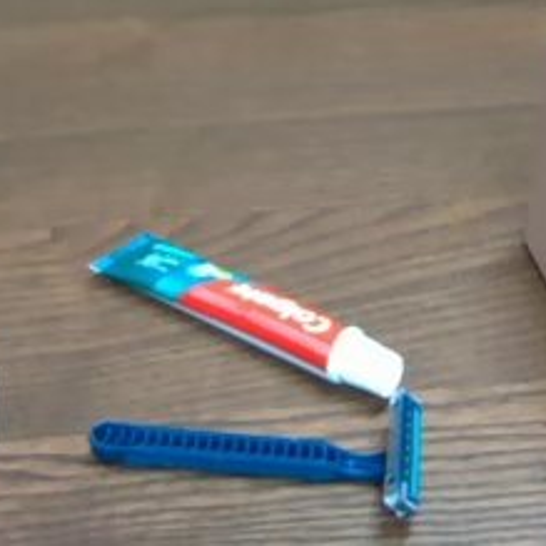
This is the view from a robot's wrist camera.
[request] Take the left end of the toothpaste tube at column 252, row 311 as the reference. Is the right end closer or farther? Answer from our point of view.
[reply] closer
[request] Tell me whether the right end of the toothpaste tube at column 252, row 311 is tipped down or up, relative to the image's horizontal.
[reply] down
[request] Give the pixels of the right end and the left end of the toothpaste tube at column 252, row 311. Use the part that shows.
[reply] column 400, row 381 and column 103, row 240
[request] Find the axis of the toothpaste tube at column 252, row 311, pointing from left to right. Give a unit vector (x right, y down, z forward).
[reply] x=0.78, y=0.34, z=-0.53
